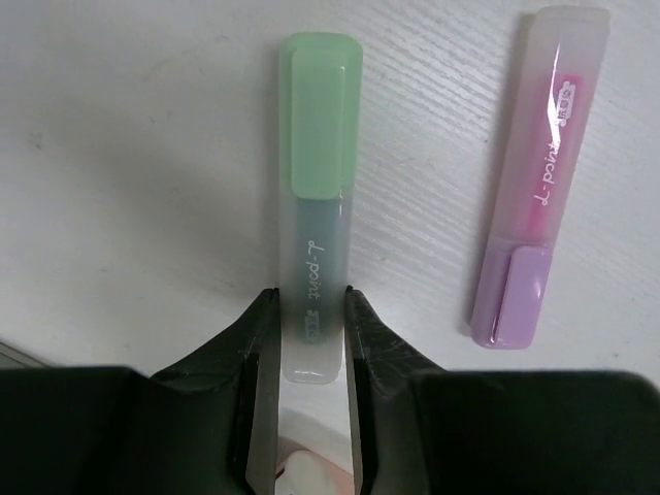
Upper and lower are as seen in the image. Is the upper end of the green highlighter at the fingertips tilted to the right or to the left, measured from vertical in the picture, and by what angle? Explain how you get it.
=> Ends: upper x=325, y=33; lower x=311, y=382
Result: 2° right
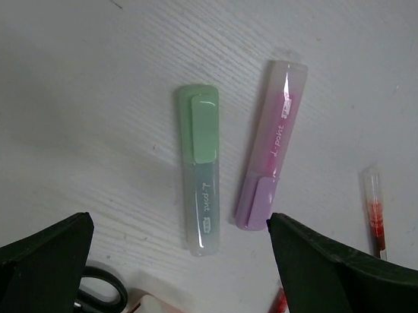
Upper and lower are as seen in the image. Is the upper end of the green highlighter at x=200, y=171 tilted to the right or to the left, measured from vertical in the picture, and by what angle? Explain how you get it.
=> Ends: upper x=197, y=84; lower x=203, y=256
Result: 2° left
